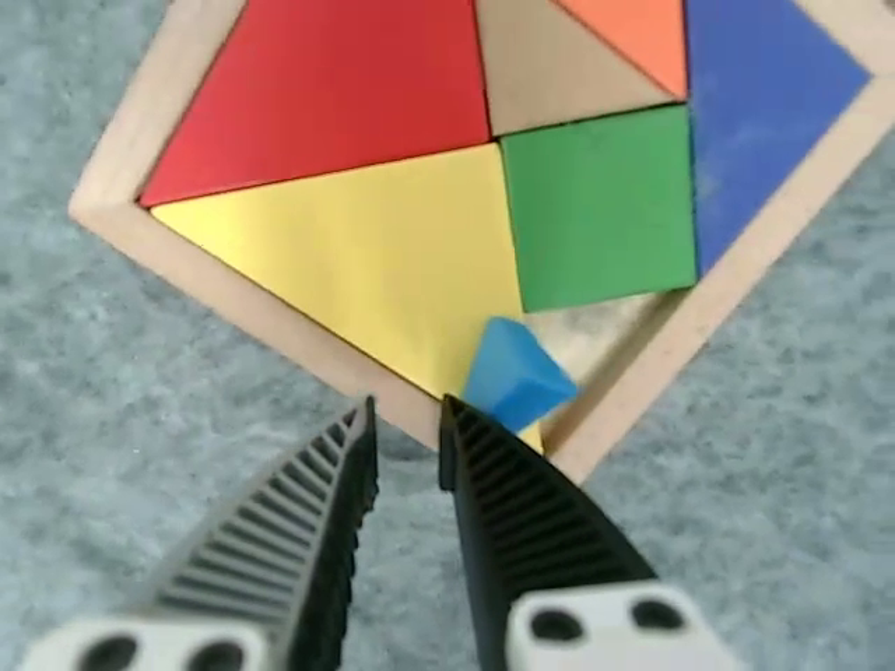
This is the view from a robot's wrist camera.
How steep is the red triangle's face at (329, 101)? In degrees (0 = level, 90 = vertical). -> 1°
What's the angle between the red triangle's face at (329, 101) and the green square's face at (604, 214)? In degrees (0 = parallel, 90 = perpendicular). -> 1°
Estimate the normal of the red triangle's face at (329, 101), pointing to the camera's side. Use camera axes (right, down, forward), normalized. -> x=0.03, y=0.35, z=-0.94
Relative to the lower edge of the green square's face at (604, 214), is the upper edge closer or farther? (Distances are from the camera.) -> Closer
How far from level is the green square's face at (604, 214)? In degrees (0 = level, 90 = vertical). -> 2°
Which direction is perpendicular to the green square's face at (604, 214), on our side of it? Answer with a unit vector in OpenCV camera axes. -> x=0.05, y=0.34, z=-0.94
